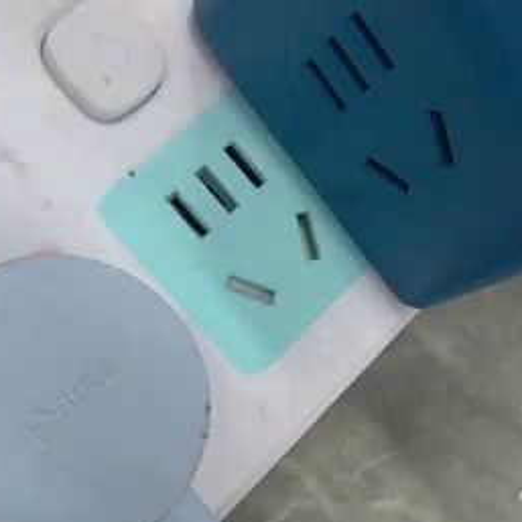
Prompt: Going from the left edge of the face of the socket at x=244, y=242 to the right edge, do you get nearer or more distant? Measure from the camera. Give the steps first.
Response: Normal (right, down, forward): (0.40, -0.20, -0.89)
Result: More distant.

